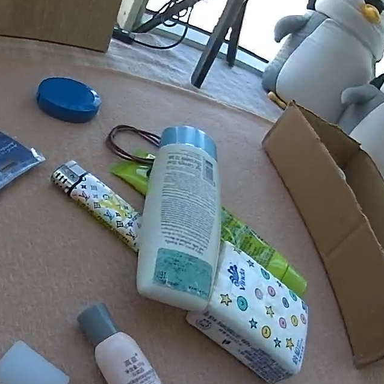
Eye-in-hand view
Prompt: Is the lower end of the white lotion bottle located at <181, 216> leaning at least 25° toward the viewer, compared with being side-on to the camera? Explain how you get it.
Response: Ends: lower <170, 308>; upper <186, 125>
Axis, upper to lower (right, down, forward): (-0.05, 0.68, -0.73)
Result: yes

